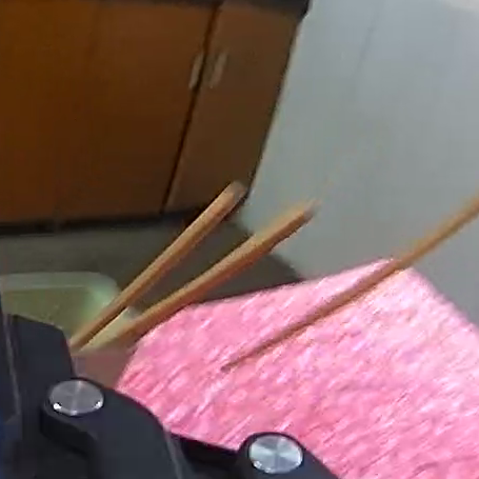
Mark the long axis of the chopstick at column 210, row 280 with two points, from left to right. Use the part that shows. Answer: column 98, row 351 and column 316, row 203
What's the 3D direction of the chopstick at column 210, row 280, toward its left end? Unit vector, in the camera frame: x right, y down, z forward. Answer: (-0.77, 0.54, 0.35)
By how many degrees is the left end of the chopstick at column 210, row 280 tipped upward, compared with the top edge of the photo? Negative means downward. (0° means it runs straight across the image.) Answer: -34
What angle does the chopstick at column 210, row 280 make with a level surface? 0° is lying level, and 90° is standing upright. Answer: 59 degrees.
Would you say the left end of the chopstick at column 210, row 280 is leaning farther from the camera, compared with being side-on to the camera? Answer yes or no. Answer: Yes.
